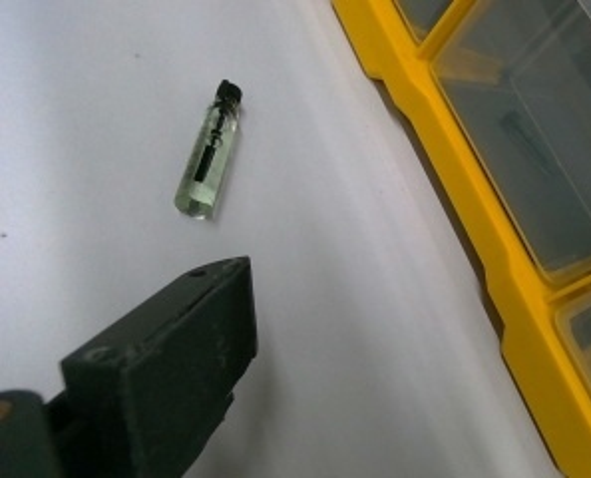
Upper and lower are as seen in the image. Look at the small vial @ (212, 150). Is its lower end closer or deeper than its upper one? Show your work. Ends: lower (189, 216); upper (234, 84)
Axis, upper to lower (right, down, forward): [-0.15, 0.86, -0.49]
Result: closer
